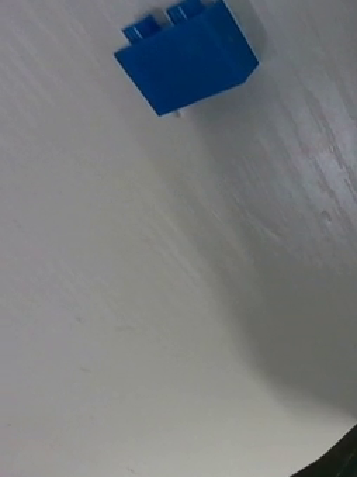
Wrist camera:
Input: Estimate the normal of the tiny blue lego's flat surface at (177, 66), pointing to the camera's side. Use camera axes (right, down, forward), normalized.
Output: [-0.27, 0.54, -0.80]
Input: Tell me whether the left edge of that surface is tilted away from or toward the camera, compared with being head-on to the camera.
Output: away from the camera
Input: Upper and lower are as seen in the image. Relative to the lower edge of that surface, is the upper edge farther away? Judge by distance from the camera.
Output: no
